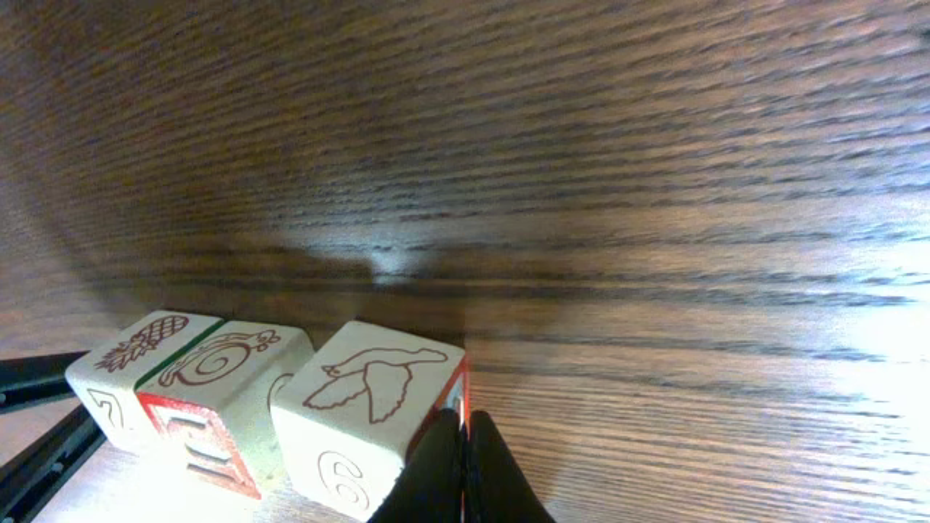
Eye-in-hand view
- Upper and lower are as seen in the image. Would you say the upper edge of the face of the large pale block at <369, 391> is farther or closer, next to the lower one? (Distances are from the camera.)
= Farther.
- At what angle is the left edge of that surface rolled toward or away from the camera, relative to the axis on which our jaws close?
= 3° away.
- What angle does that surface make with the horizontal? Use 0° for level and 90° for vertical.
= 89°.
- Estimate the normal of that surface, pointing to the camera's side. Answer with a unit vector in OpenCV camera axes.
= (-0.05, -0.87, -0.50)
